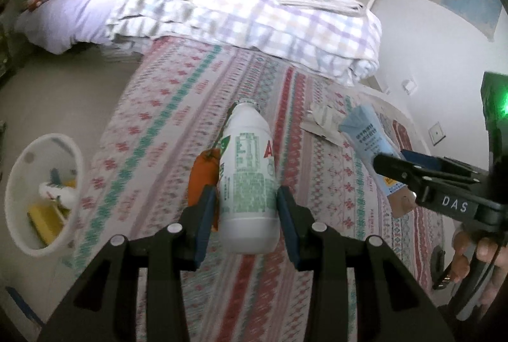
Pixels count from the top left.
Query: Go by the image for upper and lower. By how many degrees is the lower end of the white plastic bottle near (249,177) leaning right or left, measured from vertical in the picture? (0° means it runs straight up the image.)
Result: Right by 3 degrees.
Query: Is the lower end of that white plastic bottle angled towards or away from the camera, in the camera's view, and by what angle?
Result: Towards the camera by 24 degrees.
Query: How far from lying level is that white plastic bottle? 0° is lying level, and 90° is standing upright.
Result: 5 degrees.
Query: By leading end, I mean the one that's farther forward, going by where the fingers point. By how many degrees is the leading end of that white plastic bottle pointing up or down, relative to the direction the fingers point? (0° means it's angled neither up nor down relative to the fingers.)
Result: Up by 44 degrees.
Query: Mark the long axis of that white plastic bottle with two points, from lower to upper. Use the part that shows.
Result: (253,254) and (244,99)
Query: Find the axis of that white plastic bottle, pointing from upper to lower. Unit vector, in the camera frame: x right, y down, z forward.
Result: x=0.06, y=0.92, z=-0.38
